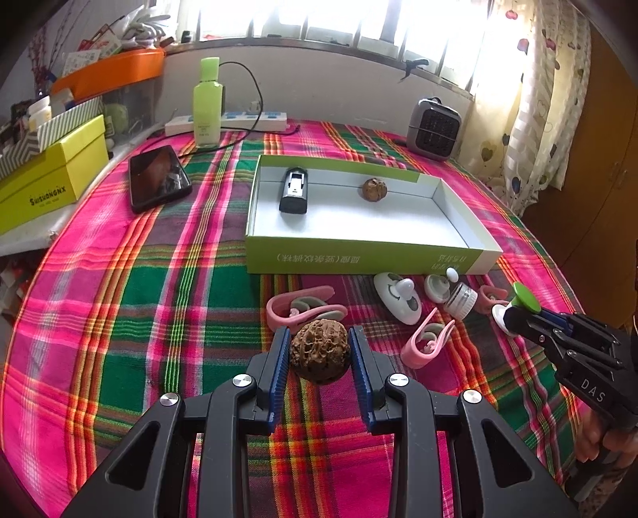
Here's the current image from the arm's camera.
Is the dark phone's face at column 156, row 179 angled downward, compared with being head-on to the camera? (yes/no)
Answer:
No
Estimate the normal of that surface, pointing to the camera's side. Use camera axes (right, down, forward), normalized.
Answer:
(0.18, -0.66, -0.73)
